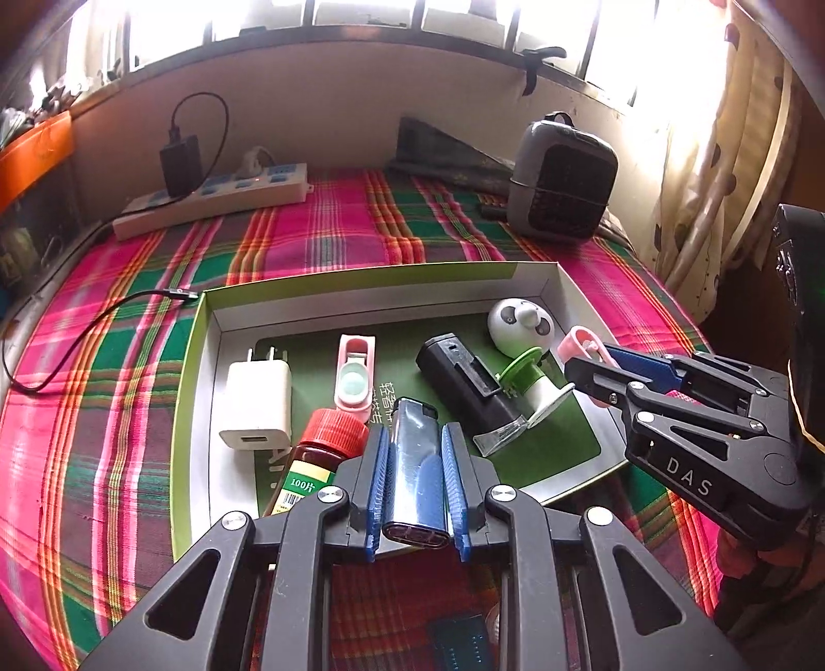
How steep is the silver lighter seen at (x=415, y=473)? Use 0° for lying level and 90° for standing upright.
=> 23 degrees.
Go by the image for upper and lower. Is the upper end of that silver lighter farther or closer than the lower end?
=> Farther.
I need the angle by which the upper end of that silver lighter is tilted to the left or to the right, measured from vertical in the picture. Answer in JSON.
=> {"direction": "none", "degrees": 0}
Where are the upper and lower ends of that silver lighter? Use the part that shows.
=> (x=415, y=397) and (x=415, y=549)
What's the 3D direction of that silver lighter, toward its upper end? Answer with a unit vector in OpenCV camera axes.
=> x=0.00, y=-0.41, z=0.91
